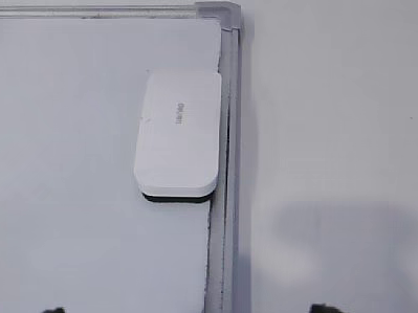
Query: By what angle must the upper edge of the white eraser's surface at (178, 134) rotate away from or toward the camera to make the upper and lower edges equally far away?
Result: Turn it toward the camera by 47°.
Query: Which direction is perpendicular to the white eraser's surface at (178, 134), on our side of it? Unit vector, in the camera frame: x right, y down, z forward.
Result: x=-0.02, y=-0.70, z=-0.72
